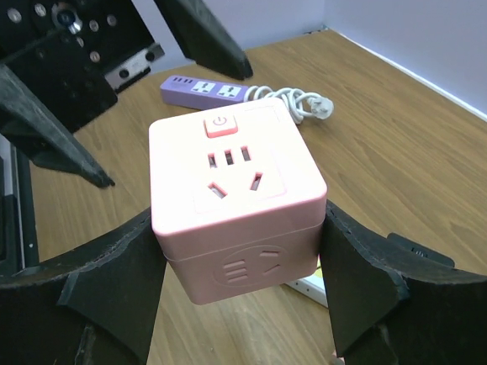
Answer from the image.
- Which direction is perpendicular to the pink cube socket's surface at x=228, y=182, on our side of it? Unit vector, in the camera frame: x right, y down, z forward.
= [-0.06, -0.59, -0.81]
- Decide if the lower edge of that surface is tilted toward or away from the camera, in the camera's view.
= toward the camera
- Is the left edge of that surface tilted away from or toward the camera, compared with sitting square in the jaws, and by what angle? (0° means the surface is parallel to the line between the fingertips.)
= away from the camera by 1°
